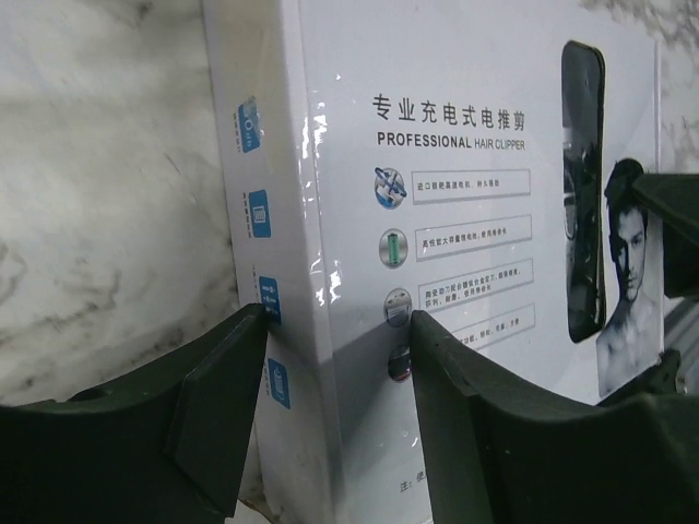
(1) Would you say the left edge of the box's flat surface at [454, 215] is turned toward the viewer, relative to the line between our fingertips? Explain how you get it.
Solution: Normal (right, down, forward): [0.59, 0.03, -0.81]
Line between the fingertips: [1.00, 0.00, -0.01]
Result: yes
